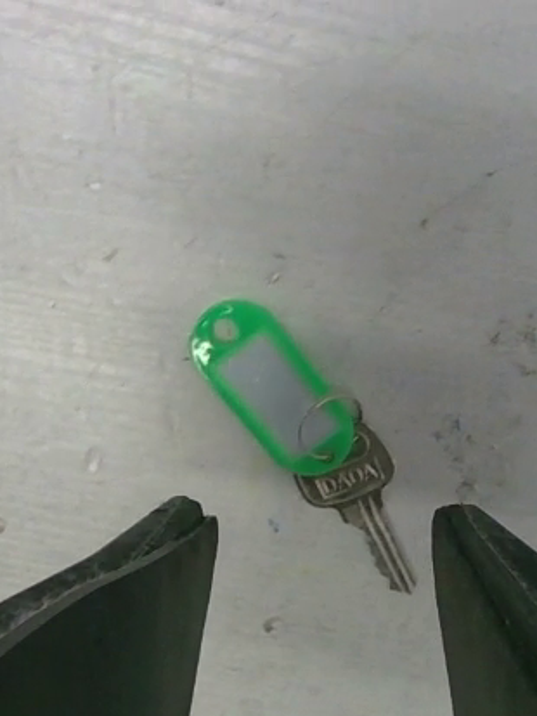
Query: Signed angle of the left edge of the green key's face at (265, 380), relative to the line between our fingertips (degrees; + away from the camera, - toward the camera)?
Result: -3
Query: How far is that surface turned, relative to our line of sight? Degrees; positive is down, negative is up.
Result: 18
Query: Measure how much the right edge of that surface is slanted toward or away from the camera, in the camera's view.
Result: toward by 2 degrees
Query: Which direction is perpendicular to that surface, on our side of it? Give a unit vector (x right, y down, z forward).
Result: (-0.03, 0.29, -0.96)
